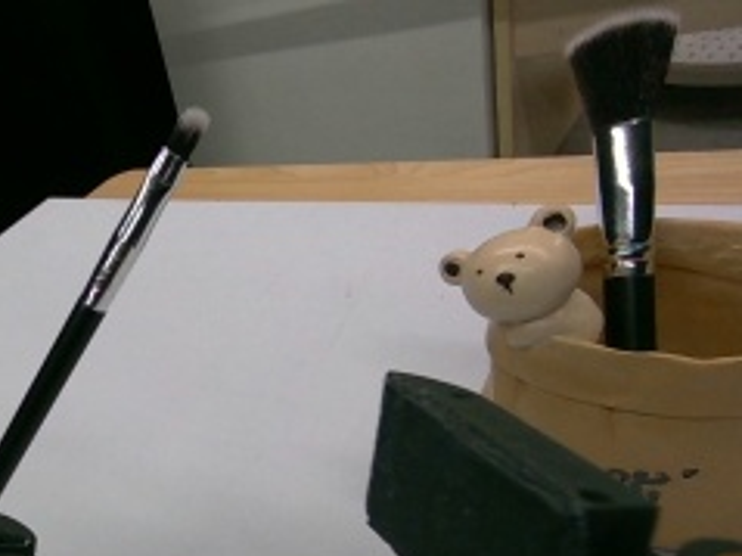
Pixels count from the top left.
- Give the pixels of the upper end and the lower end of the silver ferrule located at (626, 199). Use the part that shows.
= (621, 122) and (632, 273)
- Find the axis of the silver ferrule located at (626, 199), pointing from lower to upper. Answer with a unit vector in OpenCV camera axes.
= x=-0.09, y=-0.99, z=0.11
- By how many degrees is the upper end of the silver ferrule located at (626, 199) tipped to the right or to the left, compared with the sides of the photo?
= 4° to the left
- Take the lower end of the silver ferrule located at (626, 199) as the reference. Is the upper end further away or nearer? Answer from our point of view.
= further away
